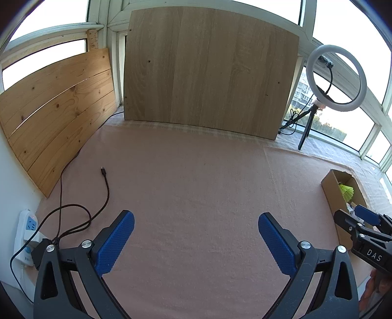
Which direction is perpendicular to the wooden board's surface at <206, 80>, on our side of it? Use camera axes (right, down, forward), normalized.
(-0.05, 0.53, -0.85)
